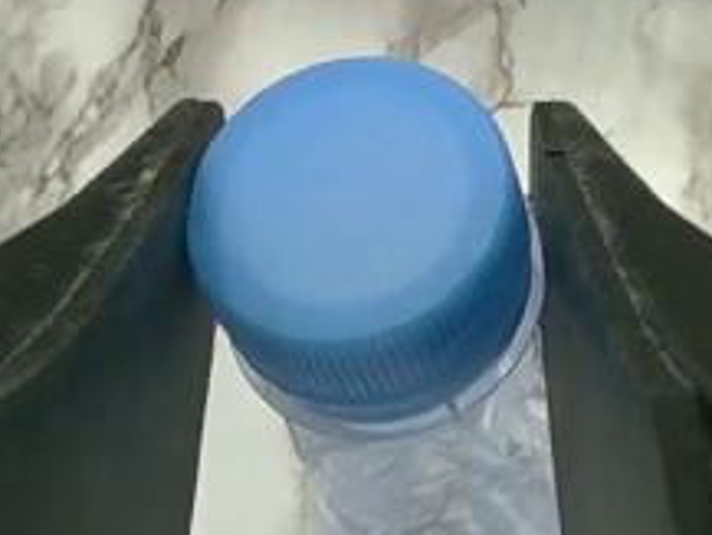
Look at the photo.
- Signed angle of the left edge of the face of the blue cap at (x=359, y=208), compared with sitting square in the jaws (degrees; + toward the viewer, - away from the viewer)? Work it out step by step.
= Normal (right, down, forward): x=-0.13, y=-0.47, z=-0.87
Line between the fingertips: x=1.00, y=0.00, z=-0.06
Result: -5
